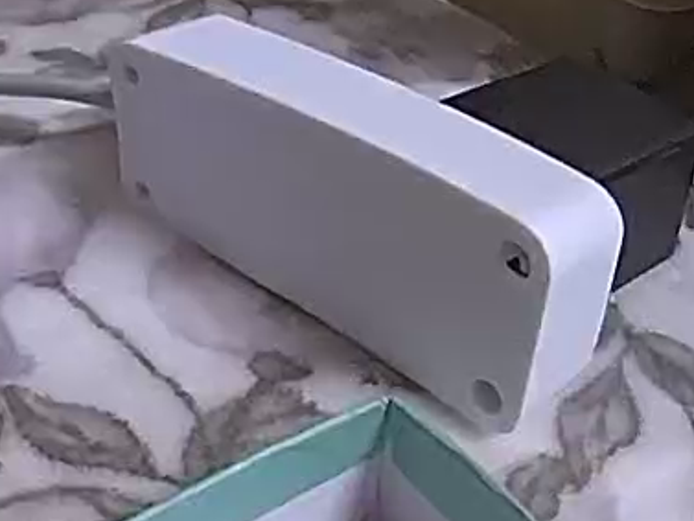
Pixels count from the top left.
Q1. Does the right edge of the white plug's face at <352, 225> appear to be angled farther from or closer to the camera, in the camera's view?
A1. Closer.

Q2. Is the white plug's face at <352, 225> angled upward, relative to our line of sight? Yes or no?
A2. No.

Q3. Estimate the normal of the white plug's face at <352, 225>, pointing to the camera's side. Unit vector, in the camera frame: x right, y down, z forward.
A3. [-0.65, 0.35, -0.68]

